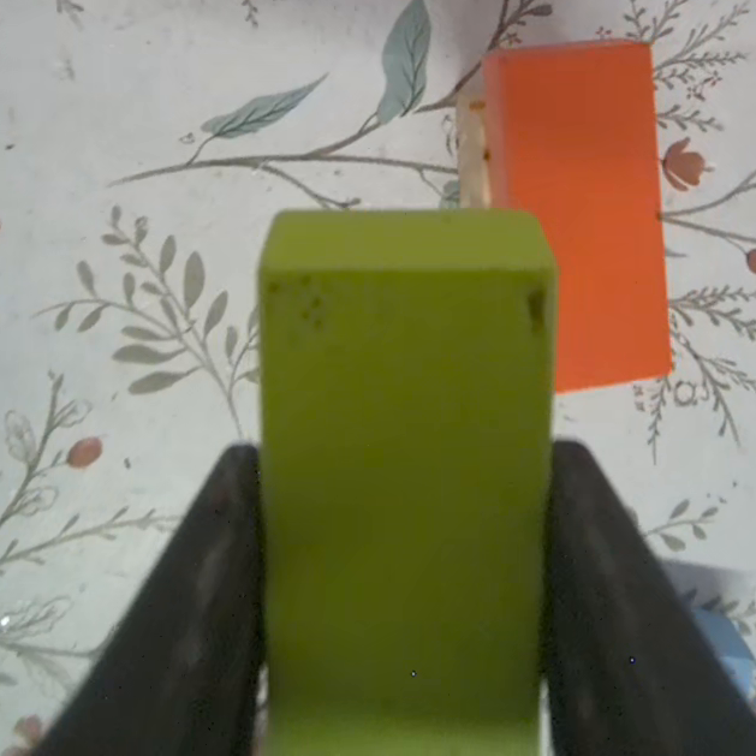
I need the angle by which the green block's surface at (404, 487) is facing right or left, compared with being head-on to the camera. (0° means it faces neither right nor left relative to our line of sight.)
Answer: 3° right.
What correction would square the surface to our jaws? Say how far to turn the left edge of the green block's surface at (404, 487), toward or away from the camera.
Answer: Turn it 2° away from the camera.
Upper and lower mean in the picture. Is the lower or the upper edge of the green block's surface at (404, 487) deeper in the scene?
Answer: The lower edge.
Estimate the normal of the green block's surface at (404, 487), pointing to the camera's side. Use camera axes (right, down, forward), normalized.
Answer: x=0.01, y=0.51, z=-0.86
